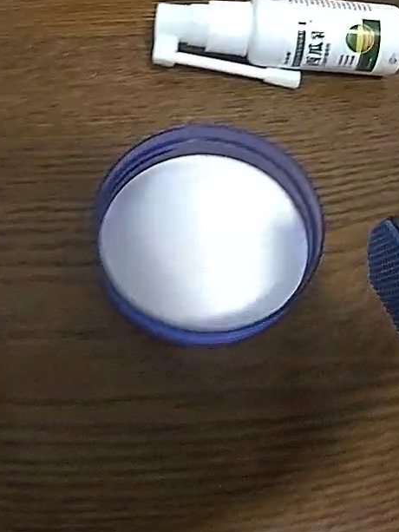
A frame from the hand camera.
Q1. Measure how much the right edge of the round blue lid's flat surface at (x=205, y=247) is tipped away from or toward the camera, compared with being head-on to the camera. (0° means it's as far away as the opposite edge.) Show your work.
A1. Normal (right, down, forward): [0.08, -0.38, -0.92]
Result: 6 degrees away from the camera

